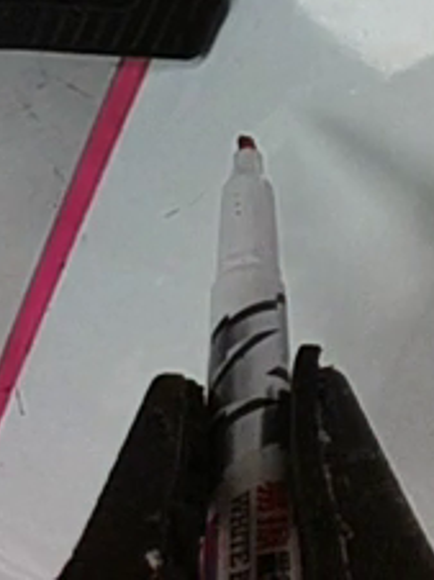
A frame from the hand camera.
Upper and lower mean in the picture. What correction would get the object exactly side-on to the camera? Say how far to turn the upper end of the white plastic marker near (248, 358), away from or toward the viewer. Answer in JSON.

{"turn": "toward", "degrees": 46}

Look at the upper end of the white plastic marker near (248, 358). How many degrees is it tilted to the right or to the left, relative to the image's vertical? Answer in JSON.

{"direction": "none", "degrees": 0}

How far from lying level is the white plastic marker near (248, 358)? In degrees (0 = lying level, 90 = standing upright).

25 degrees.

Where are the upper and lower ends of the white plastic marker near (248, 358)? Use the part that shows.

(247, 137) and (248, 579)

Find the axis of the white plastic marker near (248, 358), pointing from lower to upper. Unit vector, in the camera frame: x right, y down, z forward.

x=0.03, y=-0.68, z=0.74

